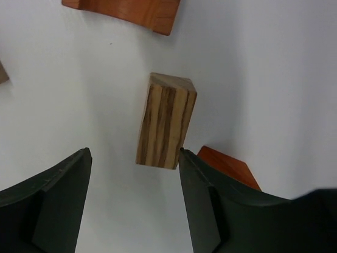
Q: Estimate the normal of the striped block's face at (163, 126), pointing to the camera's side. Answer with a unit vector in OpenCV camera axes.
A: (0.05, 0.46, -0.89)
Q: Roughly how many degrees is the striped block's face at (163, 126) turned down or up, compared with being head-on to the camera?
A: 27° down.
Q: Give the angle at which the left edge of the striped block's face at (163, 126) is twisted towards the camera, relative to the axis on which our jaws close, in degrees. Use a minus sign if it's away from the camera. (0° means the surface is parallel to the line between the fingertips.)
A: -2
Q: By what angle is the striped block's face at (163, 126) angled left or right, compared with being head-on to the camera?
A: 2° right.
